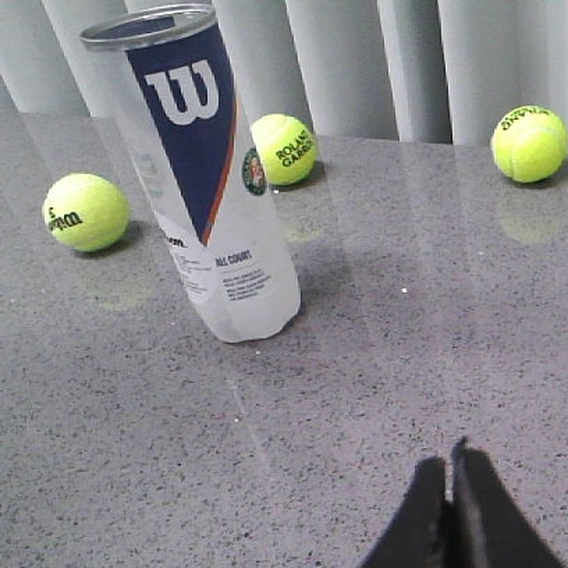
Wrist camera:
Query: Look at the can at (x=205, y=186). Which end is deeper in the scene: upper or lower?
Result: Lower
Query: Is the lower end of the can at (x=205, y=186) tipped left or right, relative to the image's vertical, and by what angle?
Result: 19° right
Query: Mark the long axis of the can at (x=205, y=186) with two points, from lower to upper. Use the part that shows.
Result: (x=258, y=339) and (x=144, y=10)
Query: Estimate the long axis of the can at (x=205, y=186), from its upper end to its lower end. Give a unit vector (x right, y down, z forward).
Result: [0.22, 0.79, 0.57]
